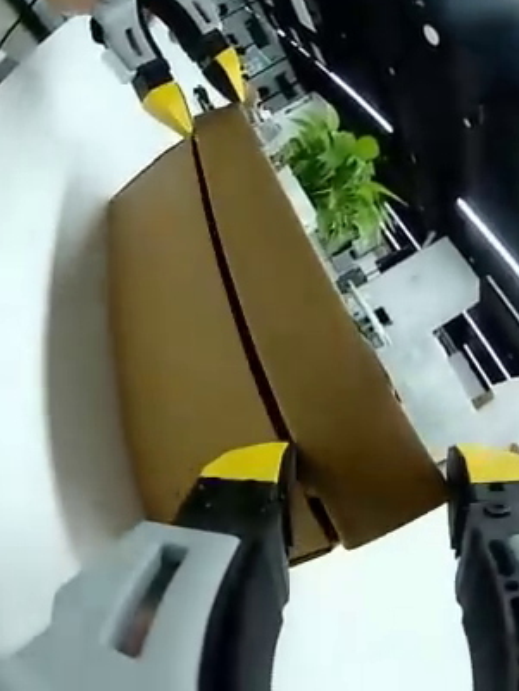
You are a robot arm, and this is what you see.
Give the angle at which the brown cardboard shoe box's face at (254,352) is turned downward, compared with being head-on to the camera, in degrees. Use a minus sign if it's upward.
-18

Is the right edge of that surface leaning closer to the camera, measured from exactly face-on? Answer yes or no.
Yes

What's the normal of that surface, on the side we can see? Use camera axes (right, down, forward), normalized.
(-0.55, -0.27, -0.79)

